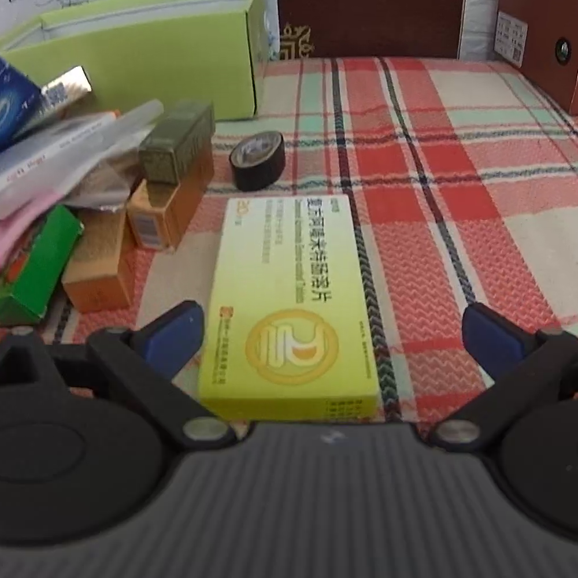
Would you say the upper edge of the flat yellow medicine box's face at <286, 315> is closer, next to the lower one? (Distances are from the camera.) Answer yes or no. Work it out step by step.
Normal (right, down, forward): x=-0.08, y=-0.66, z=-0.75
Result: no

